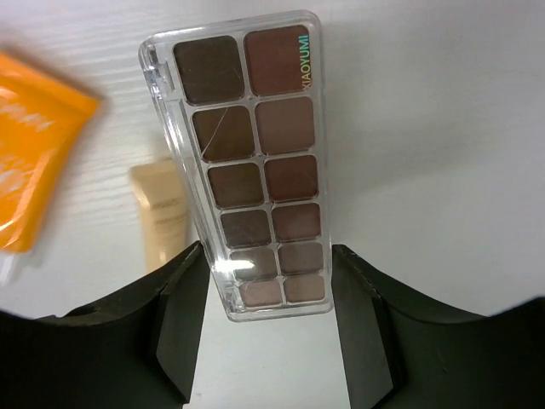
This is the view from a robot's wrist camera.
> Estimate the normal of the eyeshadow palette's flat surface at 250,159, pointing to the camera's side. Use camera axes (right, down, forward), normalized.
x=0.03, y=0.58, z=-0.82
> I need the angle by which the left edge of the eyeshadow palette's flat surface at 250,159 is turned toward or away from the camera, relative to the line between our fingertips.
toward by 2°
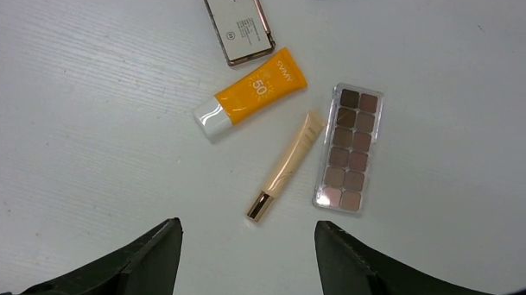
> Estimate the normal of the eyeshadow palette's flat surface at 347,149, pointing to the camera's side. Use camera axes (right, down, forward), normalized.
x=0.12, y=-0.13, z=-0.98
